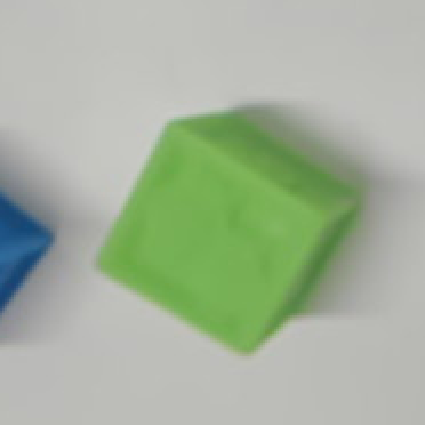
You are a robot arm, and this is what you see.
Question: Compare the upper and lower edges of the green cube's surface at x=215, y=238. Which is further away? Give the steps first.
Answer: Normal (right, down, forward): x=-0.31, y=0.15, z=-0.94
Result: Lower.

